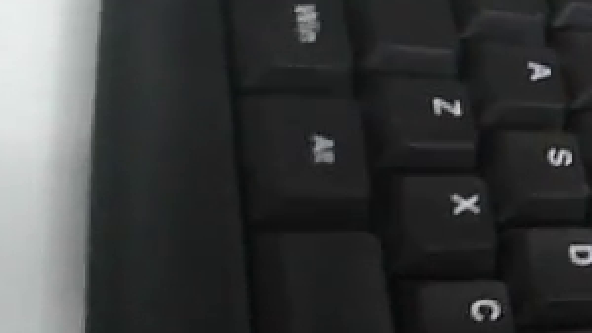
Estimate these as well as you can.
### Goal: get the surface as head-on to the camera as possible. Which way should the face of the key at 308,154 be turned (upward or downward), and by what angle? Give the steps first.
Normal (right, down, forward): (0.10, -0.53, -0.84)
Result: turn it 33° down

